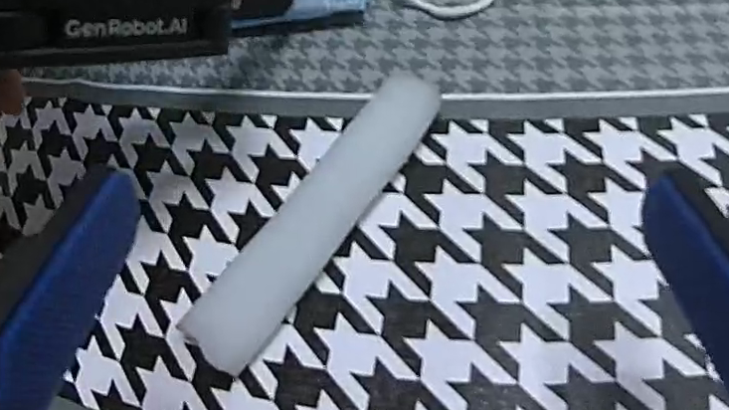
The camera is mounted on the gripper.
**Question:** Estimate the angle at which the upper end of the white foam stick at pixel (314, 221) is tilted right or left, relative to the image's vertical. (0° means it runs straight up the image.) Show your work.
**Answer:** Ends: upper (425, 80); lower (202, 356)
Result: 39 deg right.

